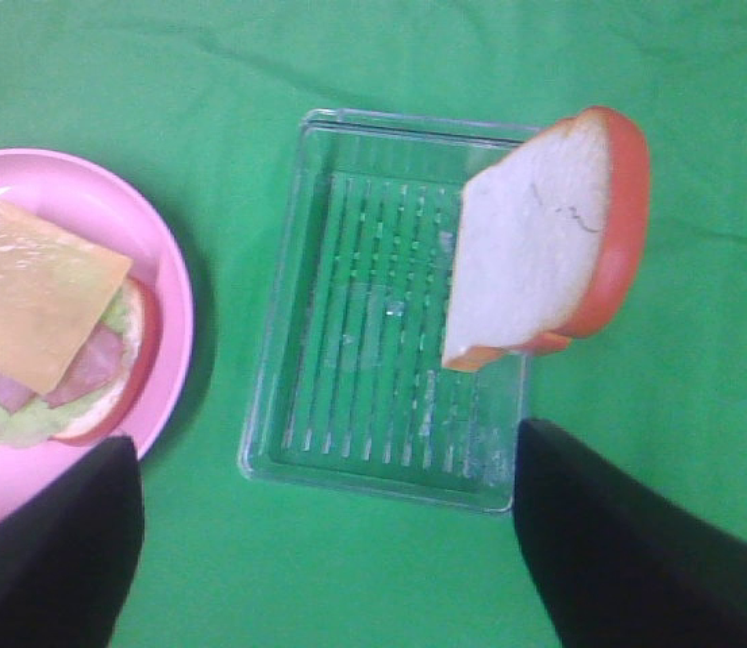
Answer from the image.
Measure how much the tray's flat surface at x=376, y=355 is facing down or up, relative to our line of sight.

up by 10 deg

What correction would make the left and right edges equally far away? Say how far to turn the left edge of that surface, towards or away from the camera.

turn it away from the camera by 2 deg

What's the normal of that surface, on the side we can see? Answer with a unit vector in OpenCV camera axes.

x=0.03, y=-0.22, z=-0.97

